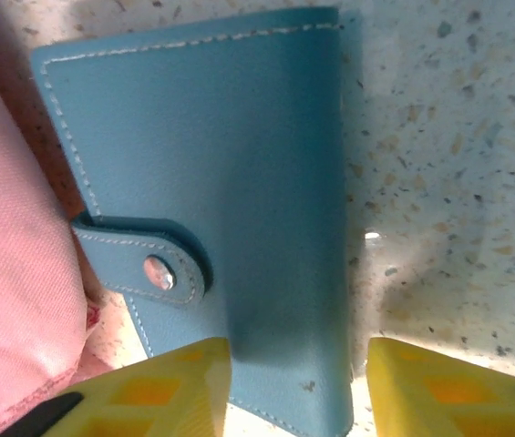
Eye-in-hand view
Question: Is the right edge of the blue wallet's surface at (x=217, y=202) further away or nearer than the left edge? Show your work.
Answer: Normal (right, down, forward): x=-0.46, y=0.45, z=-0.76
Result: nearer

